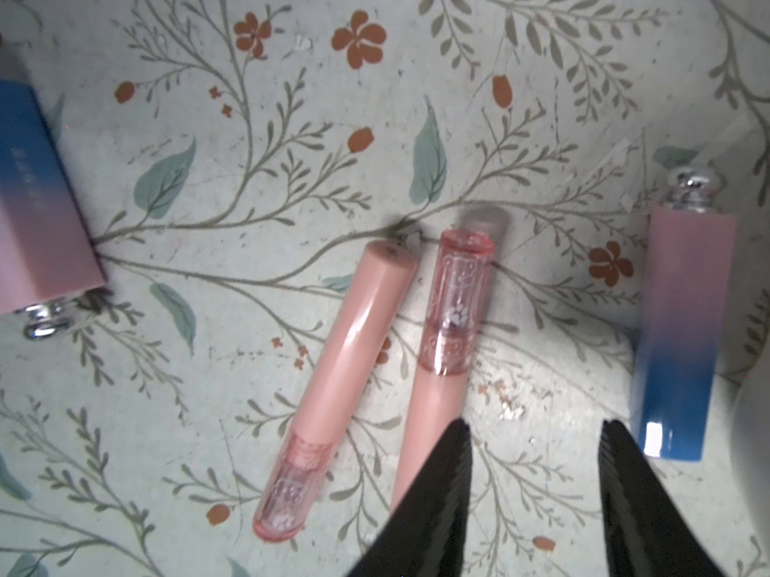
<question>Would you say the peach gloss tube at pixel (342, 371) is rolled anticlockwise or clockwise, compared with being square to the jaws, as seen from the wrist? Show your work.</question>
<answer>Ends: upper (397, 244); lower (269, 541)
Axis, lower to upper (right, down, forward): (0.34, -0.83, -0.44)
Fingers: (0.32, -0.57, 0.75)
Result: clockwise</answer>
